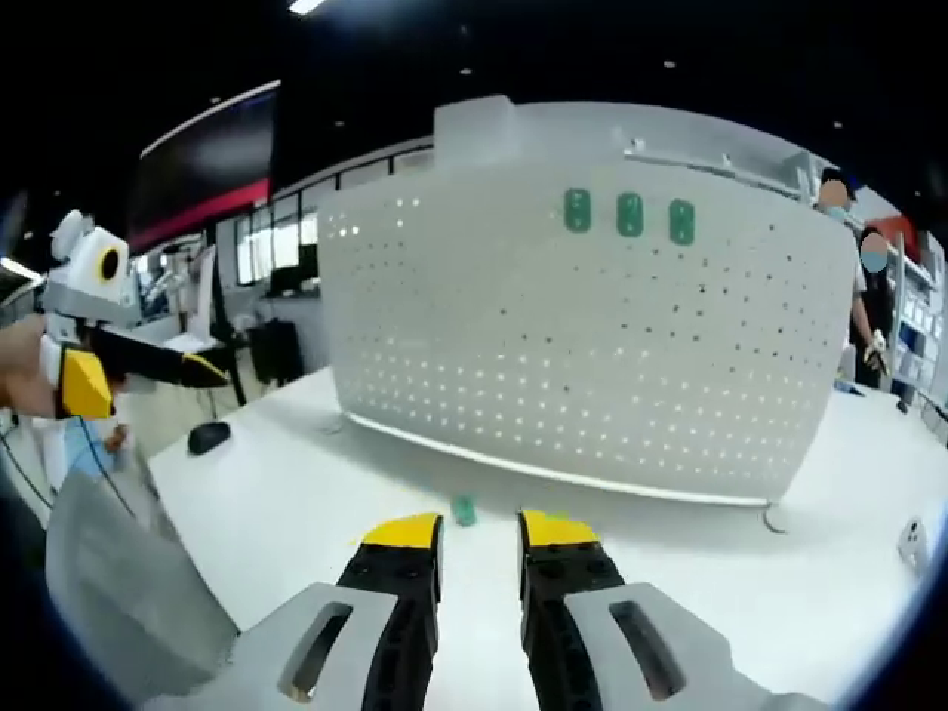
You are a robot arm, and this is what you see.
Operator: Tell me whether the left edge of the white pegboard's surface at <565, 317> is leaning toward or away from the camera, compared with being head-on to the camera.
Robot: away
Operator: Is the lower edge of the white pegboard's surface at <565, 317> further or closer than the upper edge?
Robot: further
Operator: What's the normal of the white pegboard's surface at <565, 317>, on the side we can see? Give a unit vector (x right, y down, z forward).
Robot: x=-0.41, y=0.31, z=-0.86
